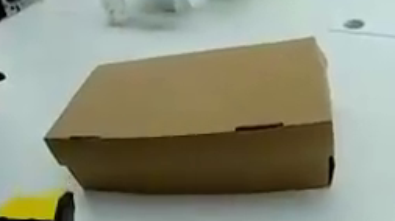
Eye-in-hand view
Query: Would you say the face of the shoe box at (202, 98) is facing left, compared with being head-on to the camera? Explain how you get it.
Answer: Normal (right, down, forward): [-0.26, -0.77, -0.58]
Result: Yes
